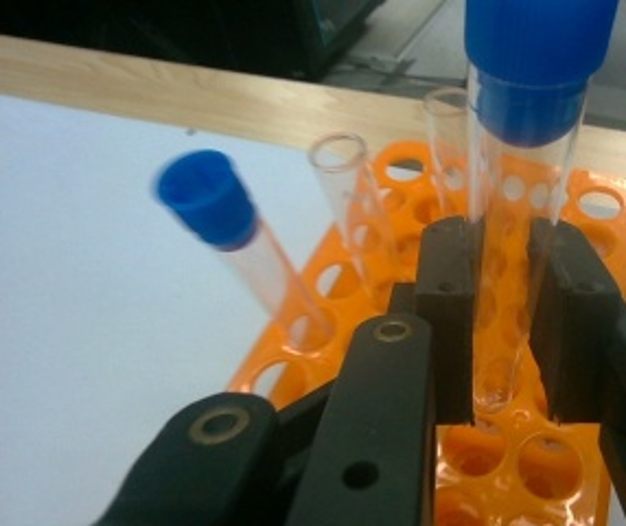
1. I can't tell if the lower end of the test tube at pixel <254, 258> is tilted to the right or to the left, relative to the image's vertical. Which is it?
right
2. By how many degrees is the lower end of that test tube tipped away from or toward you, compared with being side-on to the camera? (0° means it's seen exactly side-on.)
53° away
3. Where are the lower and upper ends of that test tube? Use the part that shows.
<323, 347> and <178, 158>
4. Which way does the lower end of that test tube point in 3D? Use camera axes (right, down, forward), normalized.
x=0.29, y=0.52, z=0.81
